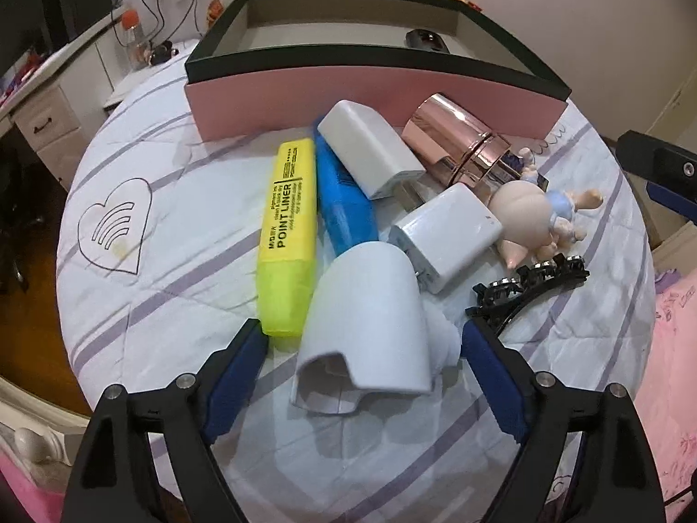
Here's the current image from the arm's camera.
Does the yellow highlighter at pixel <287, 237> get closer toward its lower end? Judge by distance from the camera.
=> yes
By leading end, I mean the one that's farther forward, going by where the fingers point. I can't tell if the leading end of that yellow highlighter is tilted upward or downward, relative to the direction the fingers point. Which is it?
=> up
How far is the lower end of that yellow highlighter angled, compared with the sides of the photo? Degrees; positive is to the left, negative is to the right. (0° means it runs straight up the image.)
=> 4
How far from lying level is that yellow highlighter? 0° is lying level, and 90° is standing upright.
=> 1 degree
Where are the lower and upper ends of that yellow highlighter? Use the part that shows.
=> <283, 338> and <297, 137>
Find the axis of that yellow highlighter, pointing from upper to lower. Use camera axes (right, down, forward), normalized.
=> x=0.05, y=0.90, z=-0.42
